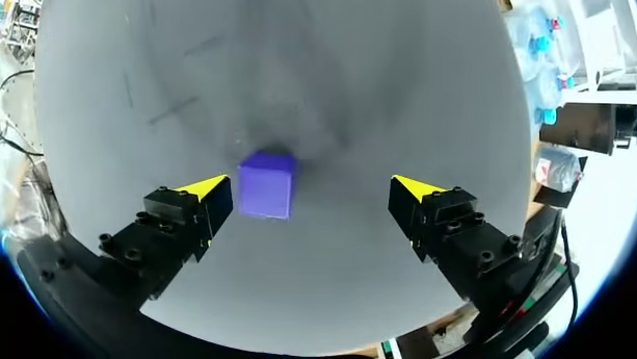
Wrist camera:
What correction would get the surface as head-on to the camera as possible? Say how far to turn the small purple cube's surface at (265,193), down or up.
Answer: turn it 24 deg up
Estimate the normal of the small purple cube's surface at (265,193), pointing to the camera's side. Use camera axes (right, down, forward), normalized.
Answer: (0.03, 0.34, -0.94)
